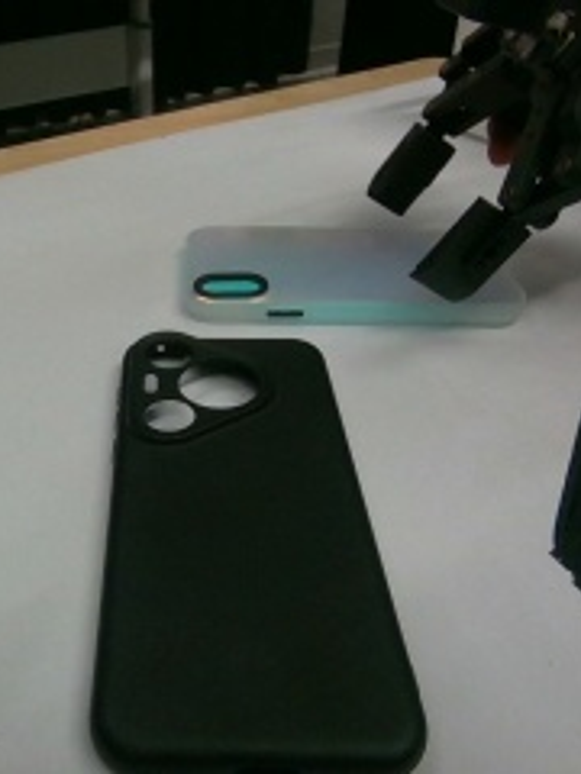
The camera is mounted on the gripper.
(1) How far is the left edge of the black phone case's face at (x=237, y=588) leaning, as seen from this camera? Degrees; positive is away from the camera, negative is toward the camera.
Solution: -5
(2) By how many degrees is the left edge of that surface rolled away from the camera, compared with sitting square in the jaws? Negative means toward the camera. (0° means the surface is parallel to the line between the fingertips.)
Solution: 1
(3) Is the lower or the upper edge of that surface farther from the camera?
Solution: upper
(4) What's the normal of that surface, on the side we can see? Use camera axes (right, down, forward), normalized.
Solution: [0.11, -0.78, -0.61]
